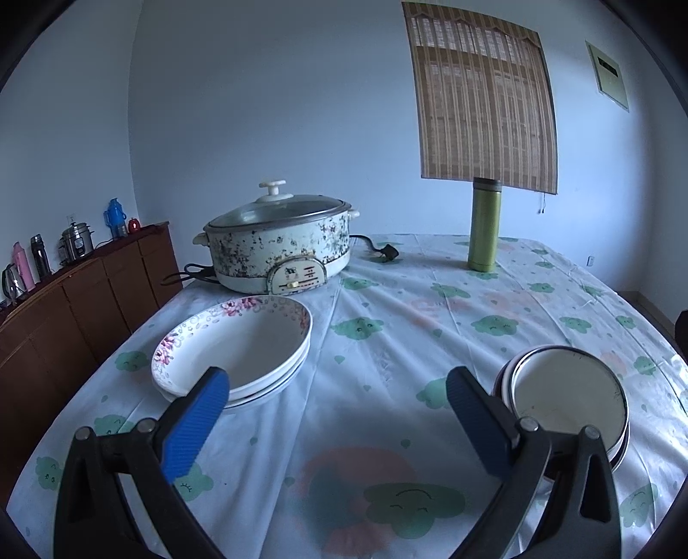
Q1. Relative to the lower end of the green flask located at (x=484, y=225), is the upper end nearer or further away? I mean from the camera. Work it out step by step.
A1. Ends: upper (x=487, y=178); lower (x=479, y=271)
Axis, lower to upper (right, down, forward): [-0.04, -0.92, -0.39]
Result: nearer

